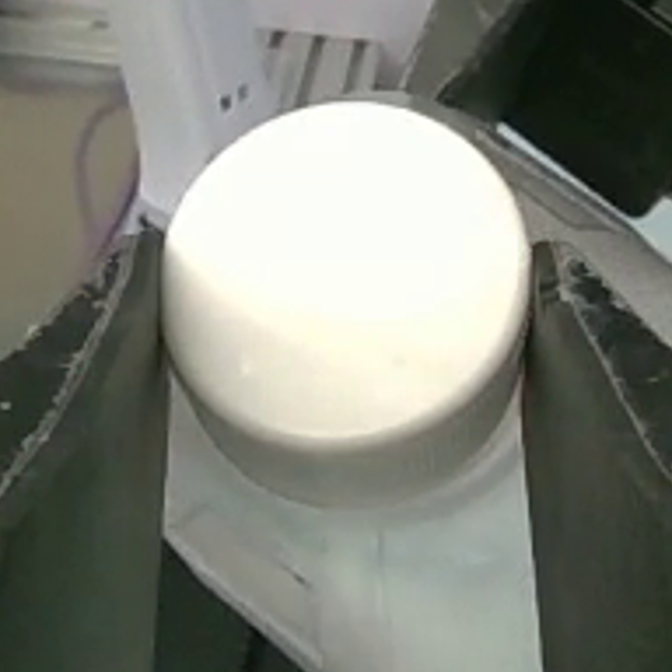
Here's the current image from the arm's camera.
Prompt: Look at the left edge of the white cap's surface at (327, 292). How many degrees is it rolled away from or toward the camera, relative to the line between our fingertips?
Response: 4° away

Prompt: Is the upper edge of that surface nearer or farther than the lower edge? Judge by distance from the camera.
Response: farther

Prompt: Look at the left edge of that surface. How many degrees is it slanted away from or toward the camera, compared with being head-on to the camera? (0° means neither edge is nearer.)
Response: 7° away

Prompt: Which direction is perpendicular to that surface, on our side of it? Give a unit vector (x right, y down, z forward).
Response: [-0.10, -0.45, -0.89]

